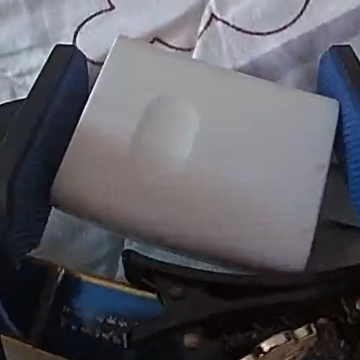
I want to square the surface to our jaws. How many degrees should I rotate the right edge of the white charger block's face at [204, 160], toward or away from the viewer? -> Turn it toward the viewer by 3°
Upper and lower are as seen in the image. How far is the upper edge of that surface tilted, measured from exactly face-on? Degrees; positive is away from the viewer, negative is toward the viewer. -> 16
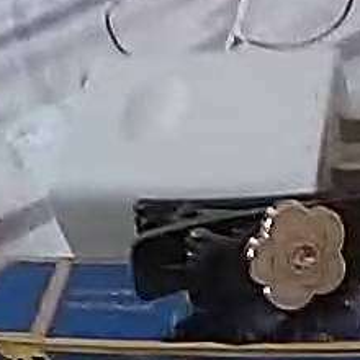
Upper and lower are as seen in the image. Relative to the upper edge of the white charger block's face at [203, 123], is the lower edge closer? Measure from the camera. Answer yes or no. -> Yes
